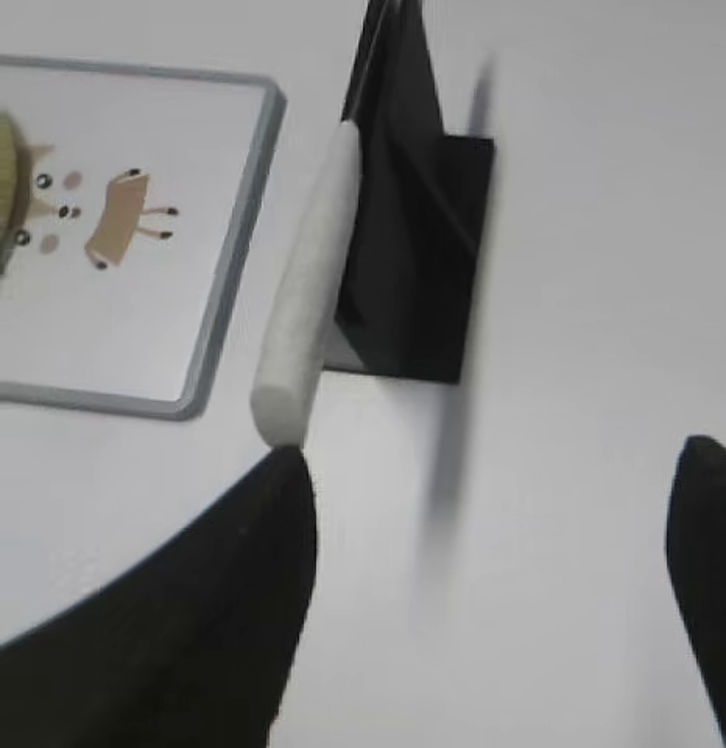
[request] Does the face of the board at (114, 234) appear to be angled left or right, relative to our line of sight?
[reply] left
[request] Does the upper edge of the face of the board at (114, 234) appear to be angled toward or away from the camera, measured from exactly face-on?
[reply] away from the camera
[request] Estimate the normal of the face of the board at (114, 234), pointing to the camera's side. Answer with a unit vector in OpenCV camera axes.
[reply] [-0.22, -0.31, -0.93]
